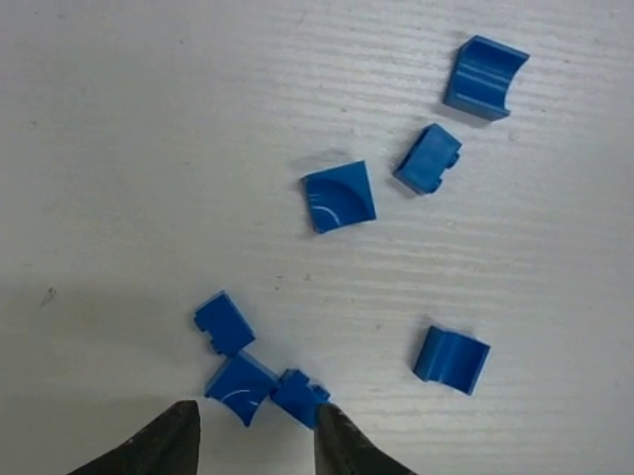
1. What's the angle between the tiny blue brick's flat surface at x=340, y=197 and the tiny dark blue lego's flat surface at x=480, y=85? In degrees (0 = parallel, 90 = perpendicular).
23°.
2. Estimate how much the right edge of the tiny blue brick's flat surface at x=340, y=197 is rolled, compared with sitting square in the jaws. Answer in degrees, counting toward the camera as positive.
7
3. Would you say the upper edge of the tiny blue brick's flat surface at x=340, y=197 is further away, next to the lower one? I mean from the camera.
No.
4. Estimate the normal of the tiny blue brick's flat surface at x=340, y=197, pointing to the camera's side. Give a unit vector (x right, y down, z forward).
(-0.07, 0.38, -0.92)
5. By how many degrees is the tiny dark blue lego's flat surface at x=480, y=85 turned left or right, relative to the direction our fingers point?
4° right.
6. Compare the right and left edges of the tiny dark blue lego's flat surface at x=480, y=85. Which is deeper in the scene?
Right.
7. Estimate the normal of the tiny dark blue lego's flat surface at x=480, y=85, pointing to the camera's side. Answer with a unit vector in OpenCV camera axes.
(0.11, 0.02, -0.99)
